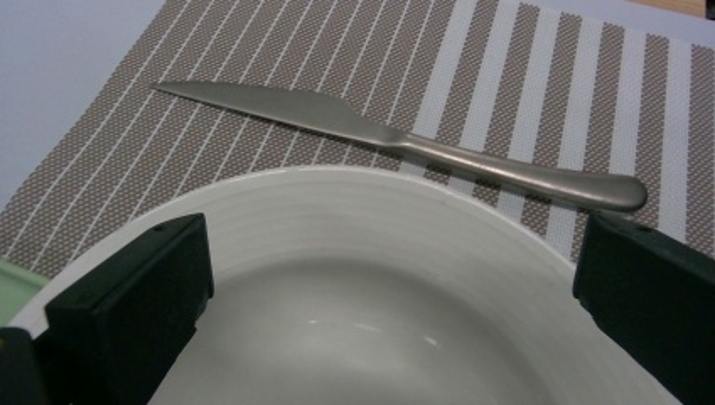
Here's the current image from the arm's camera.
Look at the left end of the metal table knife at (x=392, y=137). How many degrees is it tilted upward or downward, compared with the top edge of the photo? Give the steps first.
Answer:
Ends: left (x=156, y=72); right (x=642, y=209)
Result: 16 degrees upward.
